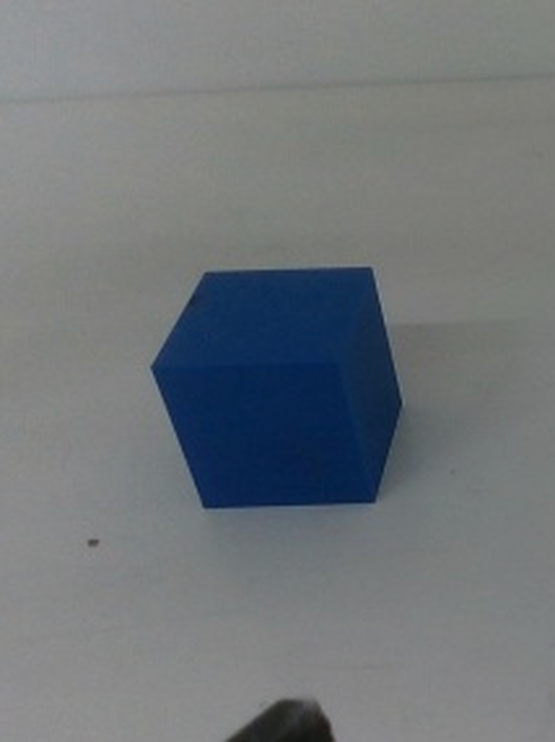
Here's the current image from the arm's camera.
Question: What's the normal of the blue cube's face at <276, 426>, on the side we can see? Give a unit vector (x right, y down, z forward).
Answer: (-0.19, 0.61, -0.77)

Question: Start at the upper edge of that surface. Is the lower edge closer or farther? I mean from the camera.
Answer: Farther.

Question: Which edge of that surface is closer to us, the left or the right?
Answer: The right edge.

